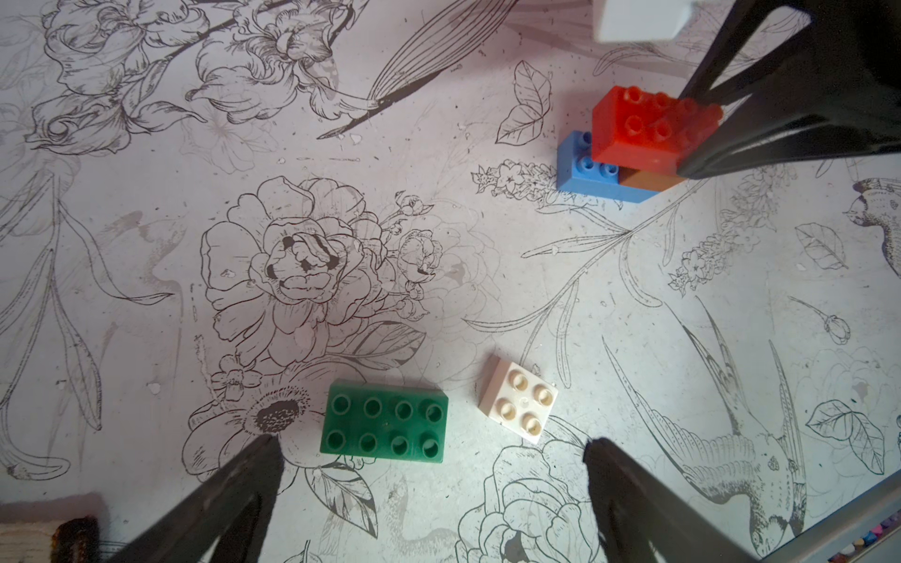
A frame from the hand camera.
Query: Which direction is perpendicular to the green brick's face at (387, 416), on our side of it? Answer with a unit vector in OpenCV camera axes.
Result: (0.20, -0.10, -0.98)
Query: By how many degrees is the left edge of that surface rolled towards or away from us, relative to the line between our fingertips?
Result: 9° towards
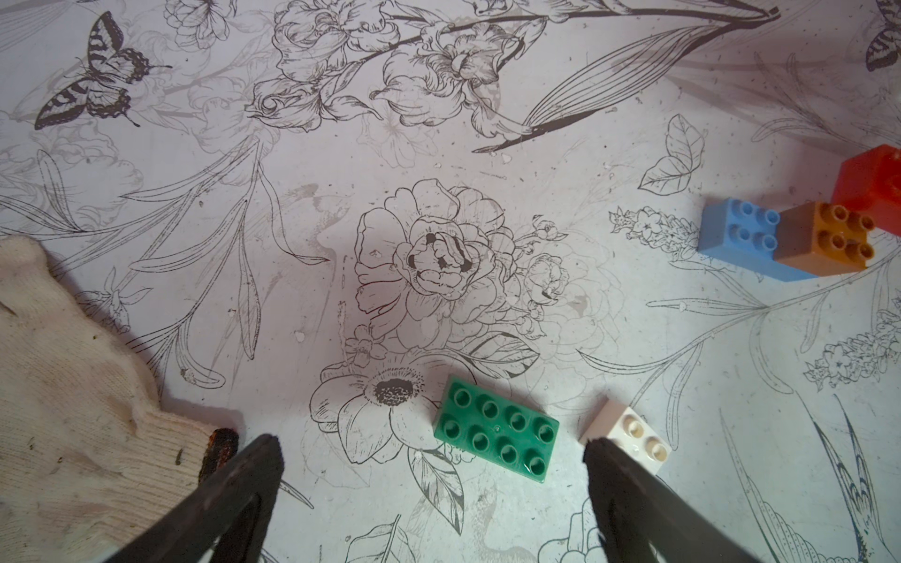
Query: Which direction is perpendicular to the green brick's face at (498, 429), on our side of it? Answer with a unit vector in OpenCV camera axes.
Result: (0.09, -0.16, -0.98)
